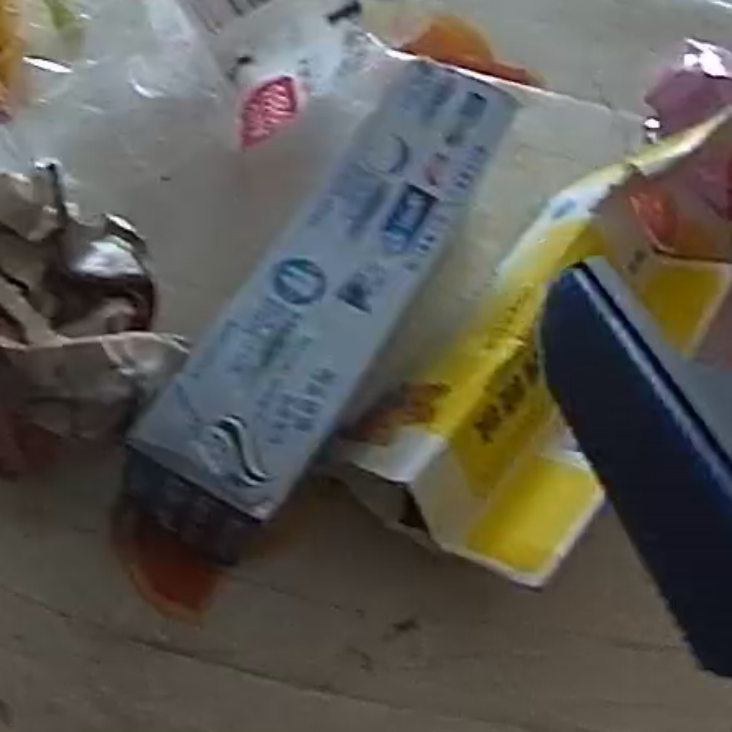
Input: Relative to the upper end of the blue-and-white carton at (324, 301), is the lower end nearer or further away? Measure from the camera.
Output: Nearer
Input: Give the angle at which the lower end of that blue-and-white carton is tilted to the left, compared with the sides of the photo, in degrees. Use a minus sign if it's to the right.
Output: 35
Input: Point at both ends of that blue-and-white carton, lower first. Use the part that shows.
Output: (161, 523) and (474, 69)
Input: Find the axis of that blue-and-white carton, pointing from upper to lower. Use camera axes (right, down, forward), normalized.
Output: x=-0.47, y=0.76, z=-0.46
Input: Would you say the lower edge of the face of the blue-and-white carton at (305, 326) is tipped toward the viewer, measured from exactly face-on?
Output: Yes
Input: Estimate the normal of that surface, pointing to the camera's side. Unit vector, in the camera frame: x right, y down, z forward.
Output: x=0.21, y=-0.41, z=-0.89
